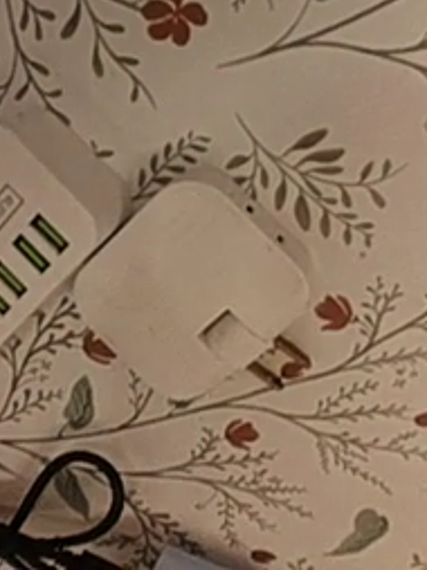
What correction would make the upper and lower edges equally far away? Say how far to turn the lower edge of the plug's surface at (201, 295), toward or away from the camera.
turn it 26° toward the camera

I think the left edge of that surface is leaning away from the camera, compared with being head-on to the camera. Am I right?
yes

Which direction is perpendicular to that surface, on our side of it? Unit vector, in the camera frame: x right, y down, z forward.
[-0.20, 0.41, -0.89]

